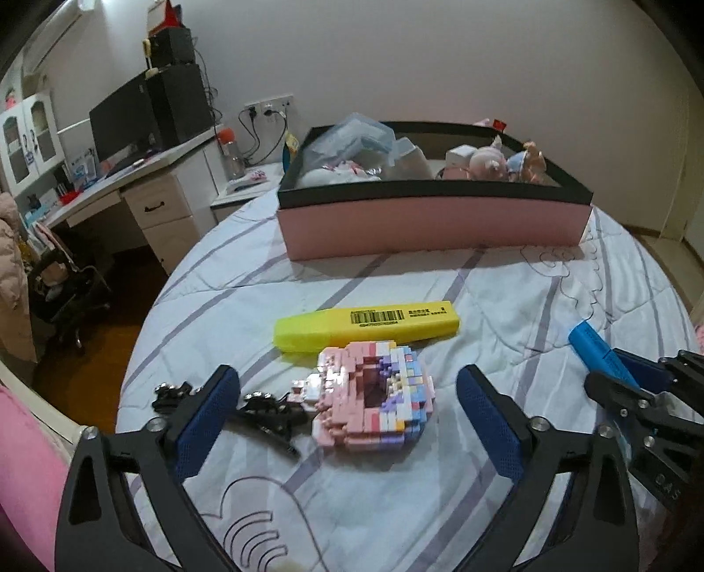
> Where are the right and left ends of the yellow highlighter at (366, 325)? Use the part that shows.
(458, 314) and (273, 334)
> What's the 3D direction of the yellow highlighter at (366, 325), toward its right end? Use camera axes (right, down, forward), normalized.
(0.99, -0.10, 0.06)
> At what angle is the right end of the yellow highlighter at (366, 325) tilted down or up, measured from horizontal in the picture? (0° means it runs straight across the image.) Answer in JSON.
{"direction": "up", "degrees": 6}
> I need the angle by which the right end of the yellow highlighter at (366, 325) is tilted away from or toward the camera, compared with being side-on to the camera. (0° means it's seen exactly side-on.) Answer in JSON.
{"direction": "away", "degrees": 6}
